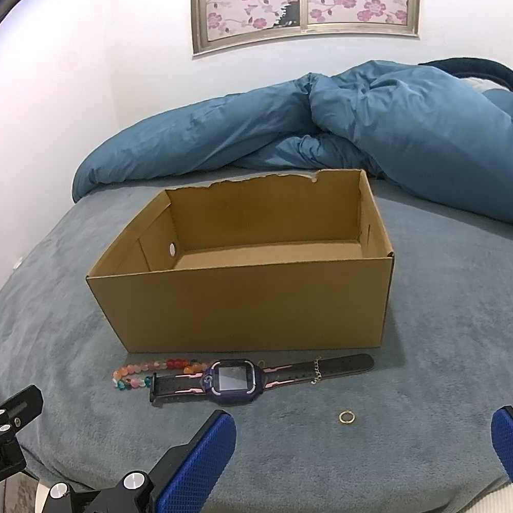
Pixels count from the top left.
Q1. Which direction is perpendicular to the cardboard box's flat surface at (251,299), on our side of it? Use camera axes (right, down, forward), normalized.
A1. (-0.16, 0.57, -0.80)

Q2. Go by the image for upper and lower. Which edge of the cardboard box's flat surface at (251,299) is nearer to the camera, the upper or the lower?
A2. the upper edge

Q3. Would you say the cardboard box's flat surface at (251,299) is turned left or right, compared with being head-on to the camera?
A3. left

